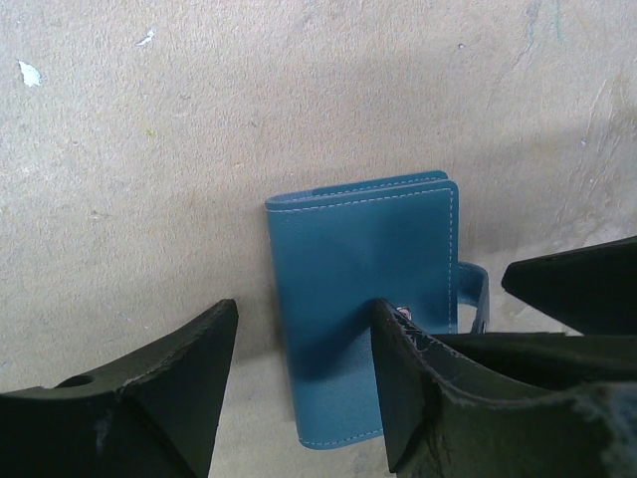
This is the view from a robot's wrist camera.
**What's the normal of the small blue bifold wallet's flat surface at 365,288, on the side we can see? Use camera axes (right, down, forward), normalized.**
[0.24, 0.22, -0.95]

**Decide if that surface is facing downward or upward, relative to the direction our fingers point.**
upward

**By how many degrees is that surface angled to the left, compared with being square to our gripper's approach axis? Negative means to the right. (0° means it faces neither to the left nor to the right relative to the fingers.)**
-16

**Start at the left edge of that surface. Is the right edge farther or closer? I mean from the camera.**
farther

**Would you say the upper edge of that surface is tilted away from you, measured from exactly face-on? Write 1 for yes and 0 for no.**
0

